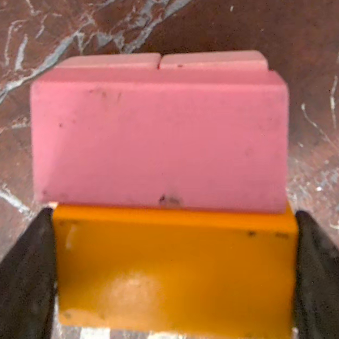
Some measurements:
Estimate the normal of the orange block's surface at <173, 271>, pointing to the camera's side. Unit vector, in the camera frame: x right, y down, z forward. x=-0.10, y=0.44, z=-0.89
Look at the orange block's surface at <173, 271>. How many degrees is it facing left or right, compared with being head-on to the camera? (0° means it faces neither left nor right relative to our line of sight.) 6° left
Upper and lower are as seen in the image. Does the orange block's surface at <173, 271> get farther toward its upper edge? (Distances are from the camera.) nope
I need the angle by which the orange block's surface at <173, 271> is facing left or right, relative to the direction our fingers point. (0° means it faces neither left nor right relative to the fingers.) 7° left
